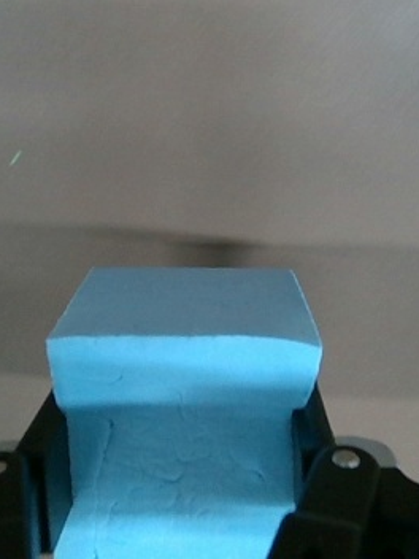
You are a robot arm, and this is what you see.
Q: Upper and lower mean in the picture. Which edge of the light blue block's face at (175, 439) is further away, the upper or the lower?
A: lower
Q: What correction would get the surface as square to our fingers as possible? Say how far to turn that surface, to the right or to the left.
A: 0 degrees
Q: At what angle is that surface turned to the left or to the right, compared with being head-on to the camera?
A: left by 5 degrees
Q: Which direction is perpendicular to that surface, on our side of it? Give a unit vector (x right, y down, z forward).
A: (-0.02, 0.25, -0.97)
